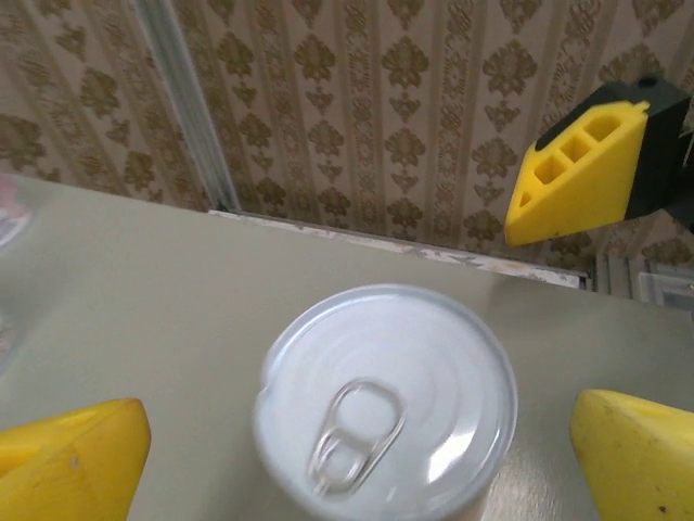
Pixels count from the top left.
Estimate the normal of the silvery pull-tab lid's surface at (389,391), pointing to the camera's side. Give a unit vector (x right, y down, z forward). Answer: (-0.07, -0.69, -0.72)
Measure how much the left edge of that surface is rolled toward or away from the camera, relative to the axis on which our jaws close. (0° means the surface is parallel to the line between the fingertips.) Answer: 3 degrees away
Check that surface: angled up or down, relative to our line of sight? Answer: up
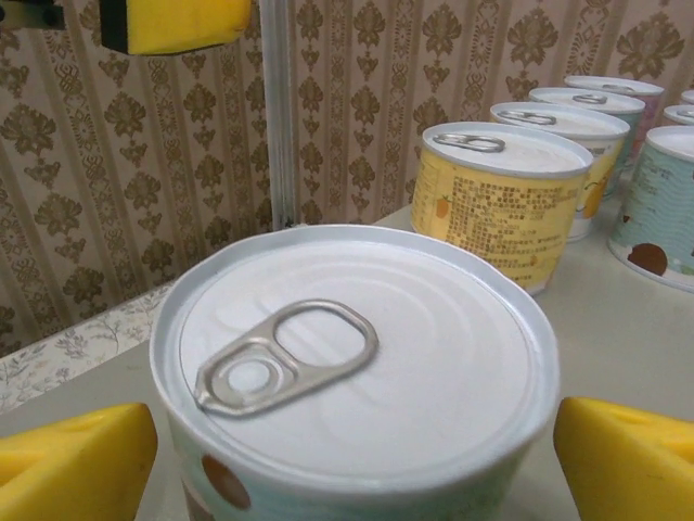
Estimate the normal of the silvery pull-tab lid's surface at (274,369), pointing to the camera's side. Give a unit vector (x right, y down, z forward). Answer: (0.06, -0.87, -0.49)
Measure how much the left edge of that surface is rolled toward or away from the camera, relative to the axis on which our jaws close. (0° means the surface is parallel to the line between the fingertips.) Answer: 4 degrees toward
